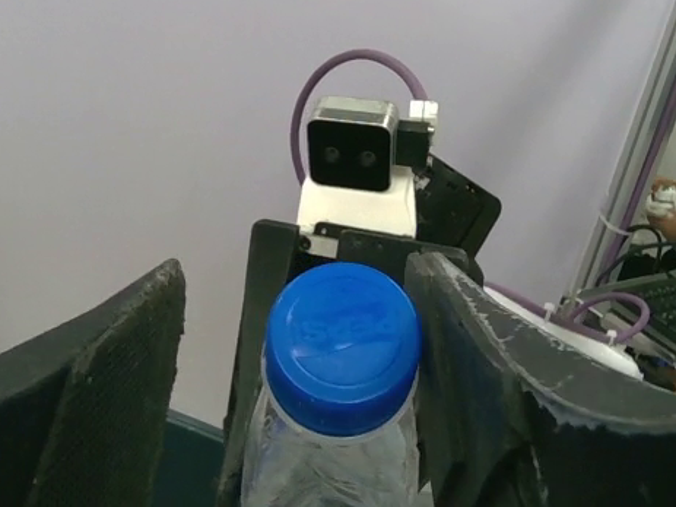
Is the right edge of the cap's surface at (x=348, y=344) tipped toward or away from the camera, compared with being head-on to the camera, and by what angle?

1 degree toward the camera

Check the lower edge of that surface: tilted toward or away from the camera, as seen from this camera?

toward the camera

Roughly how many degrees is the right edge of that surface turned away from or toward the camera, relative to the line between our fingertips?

2 degrees toward the camera

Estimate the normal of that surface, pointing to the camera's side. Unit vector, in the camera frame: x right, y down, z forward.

x=-0.02, y=-0.60, z=-0.80

